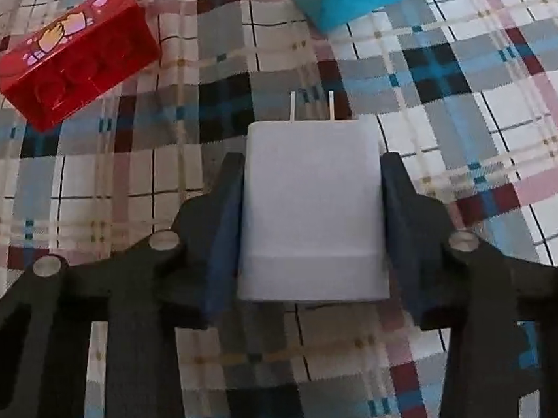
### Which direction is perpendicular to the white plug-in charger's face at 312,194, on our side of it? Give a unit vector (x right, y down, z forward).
(-0.06, -0.27, -0.96)

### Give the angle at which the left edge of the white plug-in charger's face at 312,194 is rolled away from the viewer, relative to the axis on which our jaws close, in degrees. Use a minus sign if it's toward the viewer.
0

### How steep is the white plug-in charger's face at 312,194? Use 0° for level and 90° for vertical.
4°

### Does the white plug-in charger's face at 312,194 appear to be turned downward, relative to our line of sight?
no

